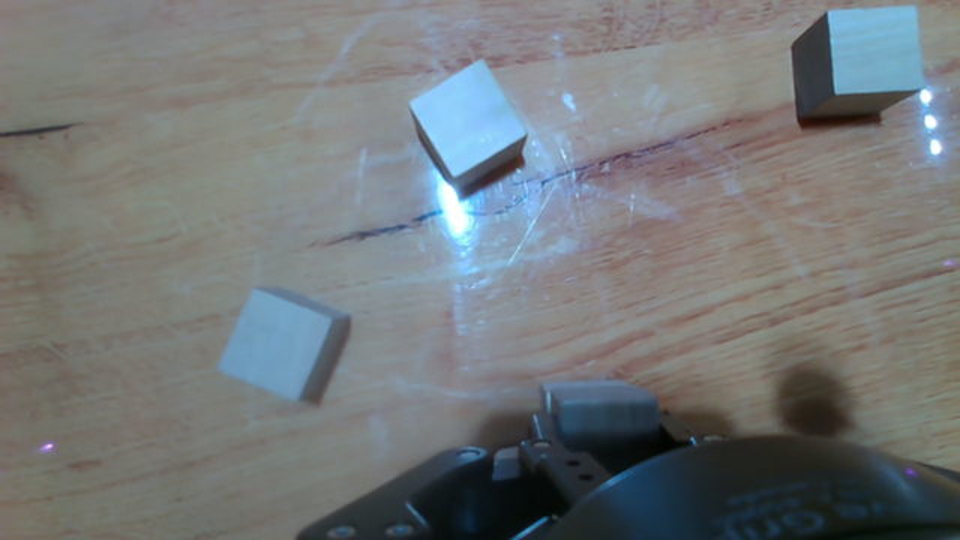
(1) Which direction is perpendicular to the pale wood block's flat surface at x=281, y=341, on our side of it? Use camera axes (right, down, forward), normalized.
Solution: x=-0.03, y=-0.04, z=-1.00
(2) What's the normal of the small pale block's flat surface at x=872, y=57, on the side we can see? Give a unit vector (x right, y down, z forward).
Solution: x=-0.06, y=-0.03, z=-1.00
